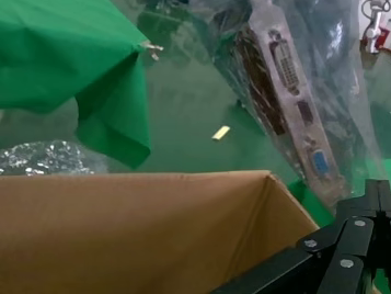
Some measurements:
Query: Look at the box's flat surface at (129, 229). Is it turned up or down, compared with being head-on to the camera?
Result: Down.
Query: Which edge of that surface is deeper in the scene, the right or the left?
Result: Right.
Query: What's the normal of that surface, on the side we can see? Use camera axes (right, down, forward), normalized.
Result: [0.47, 0.30, -0.83]
